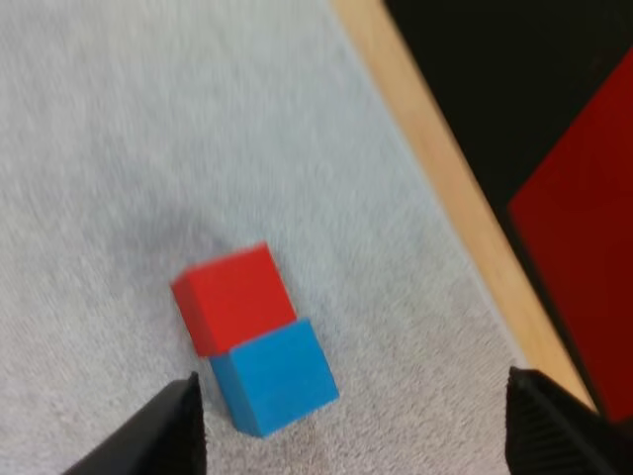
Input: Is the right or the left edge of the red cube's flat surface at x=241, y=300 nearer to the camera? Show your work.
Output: Normal (right, down, forward): (0.37, -0.24, -0.90)
Result: left
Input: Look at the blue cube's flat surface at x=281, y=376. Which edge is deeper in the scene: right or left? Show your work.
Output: Normal (right, down, forward): (0.39, -0.24, -0.89)
Result: right
